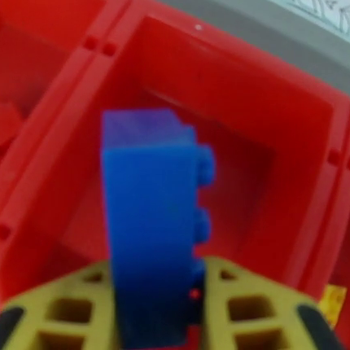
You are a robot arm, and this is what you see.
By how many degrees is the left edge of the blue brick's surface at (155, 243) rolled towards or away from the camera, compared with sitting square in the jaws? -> Towards by 7 degrees
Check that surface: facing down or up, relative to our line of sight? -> Down
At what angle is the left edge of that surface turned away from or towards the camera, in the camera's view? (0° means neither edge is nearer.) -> Towards by 6 degrees
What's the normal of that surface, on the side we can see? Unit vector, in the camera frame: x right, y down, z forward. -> x=0.15, y=0.35, z=-0.93
